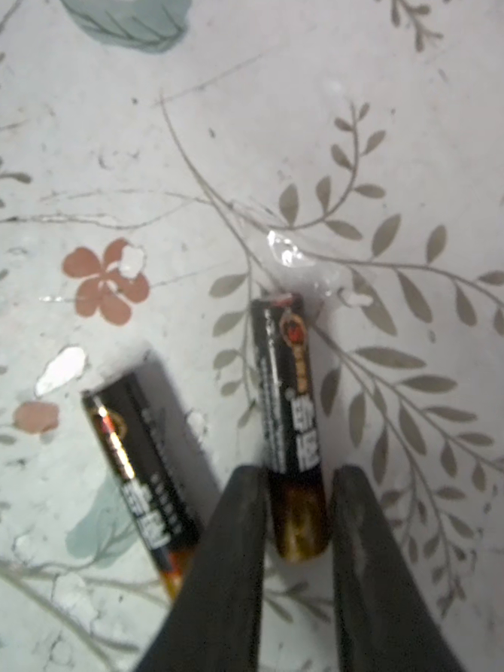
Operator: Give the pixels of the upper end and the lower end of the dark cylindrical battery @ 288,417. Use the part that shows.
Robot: 275,295 and 304,561
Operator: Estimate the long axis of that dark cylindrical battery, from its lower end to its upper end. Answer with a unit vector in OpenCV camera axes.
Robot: [-0.13, -0.97, -0.22]
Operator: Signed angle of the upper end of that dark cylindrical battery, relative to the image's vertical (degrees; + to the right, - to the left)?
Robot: -6
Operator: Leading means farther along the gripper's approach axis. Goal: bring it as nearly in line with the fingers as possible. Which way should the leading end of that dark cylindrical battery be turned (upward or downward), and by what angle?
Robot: turn it downward by 64°
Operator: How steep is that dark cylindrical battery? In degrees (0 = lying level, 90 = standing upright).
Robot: 1°
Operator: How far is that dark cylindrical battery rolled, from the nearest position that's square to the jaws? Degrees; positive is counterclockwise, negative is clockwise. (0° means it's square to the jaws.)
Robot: 7
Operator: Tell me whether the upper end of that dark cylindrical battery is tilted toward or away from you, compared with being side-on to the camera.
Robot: toward me
